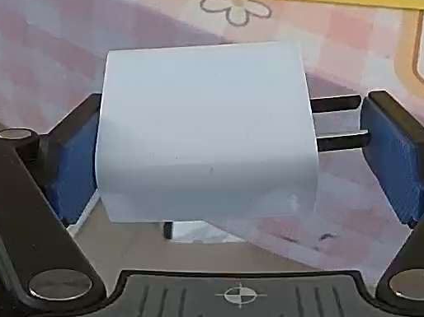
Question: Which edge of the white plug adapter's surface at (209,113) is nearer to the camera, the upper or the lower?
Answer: Lower.

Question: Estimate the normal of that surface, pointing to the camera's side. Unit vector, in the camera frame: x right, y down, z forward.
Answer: (-0.02, -0.50, -0.86)

